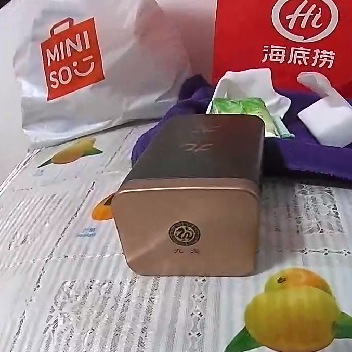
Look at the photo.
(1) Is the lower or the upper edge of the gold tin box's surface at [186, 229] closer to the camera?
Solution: the upper edge
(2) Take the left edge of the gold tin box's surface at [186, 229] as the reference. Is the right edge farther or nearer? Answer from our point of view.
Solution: nearer
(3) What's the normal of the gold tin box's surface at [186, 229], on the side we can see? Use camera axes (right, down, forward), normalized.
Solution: x=-0.20, y=0.44, z=-0.87
